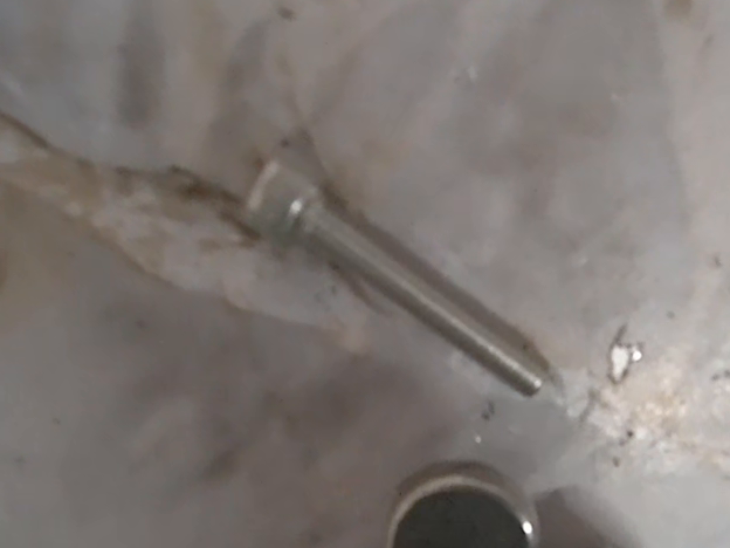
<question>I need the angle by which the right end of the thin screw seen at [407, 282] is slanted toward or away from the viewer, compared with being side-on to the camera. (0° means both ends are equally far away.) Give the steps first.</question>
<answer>Ends: right [547, 382]; left [257, 177]
Axis, left to right (right, down, forward): [0.84, 0.54, 0.08]
Result: away by 8°</answer>
